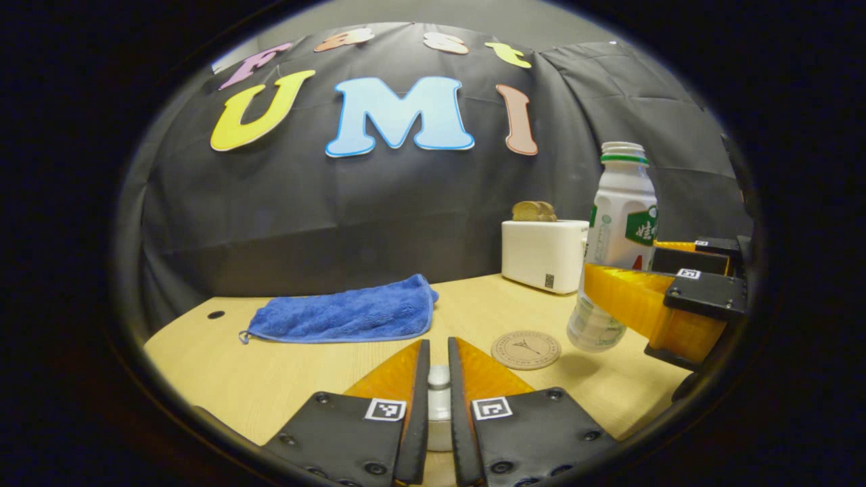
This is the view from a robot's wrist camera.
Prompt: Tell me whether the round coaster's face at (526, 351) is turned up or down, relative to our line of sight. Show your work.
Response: Normal (right, down, forward): (-0.05, -0.99, -0.16)
Result: Up

